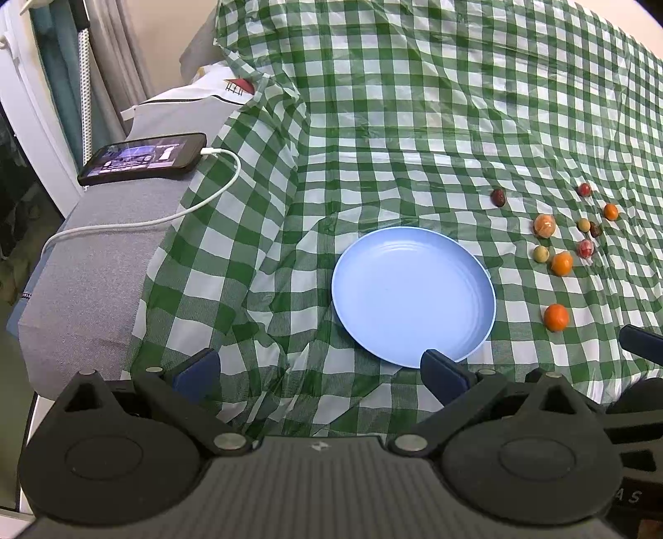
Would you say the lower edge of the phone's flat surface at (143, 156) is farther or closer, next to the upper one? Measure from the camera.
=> closer
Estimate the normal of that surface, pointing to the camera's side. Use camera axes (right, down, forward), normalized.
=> x=0.11, y=-0.59, z=-0.80
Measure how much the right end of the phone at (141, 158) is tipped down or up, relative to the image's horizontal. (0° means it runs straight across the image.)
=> 10° up
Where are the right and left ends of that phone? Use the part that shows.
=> (207, 149) and (77, 172)
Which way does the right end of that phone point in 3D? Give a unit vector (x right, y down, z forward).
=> x=0.98, y=-0.06, z=0.17
